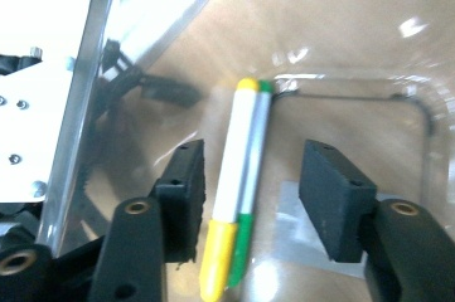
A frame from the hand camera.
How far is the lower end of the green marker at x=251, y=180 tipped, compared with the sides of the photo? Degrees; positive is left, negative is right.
8
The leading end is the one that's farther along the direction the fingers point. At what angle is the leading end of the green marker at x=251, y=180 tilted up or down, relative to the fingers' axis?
Up by 69°.
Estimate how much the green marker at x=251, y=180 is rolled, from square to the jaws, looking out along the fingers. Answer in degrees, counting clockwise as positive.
8
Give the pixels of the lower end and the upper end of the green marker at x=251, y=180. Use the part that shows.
x=236, y=287 and x=264, y=80
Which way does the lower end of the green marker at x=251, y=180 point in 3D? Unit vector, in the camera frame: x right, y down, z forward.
(-0.14, 0.99, -0.06)
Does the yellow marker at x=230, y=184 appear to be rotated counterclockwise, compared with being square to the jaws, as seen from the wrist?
No.
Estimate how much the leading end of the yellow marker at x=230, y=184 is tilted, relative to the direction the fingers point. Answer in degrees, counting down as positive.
-64
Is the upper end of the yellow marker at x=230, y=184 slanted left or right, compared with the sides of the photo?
Right.
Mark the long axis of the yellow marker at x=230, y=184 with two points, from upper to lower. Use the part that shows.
x=249, y=78 and x=210, y=301
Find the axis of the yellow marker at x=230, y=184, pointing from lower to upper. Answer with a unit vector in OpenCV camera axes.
(0.18, -0.98, 0.13)
